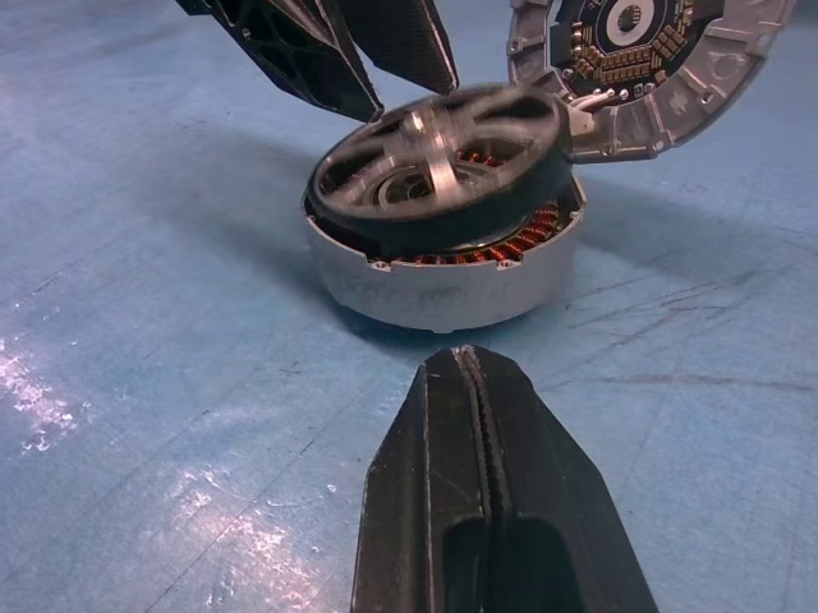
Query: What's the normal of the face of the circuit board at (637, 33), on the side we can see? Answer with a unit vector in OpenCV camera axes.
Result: (-0.75, 0.07, -0.66)
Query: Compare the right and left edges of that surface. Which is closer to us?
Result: the right edge
